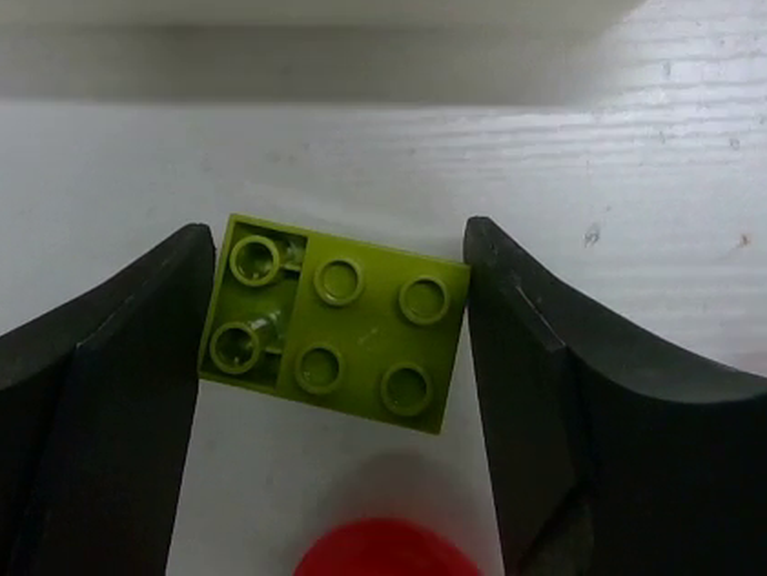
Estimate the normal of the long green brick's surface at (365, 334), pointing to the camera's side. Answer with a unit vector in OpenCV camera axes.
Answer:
(-0.01, 0.09, -1.00)
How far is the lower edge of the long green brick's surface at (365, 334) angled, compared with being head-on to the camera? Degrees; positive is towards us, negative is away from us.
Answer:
-9
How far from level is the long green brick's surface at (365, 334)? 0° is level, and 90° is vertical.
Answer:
4 deg
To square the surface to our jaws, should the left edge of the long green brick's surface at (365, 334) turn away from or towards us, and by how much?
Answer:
turn it towards us by 1 deg
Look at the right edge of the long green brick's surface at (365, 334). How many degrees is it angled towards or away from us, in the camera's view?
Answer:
towards by 2 deg
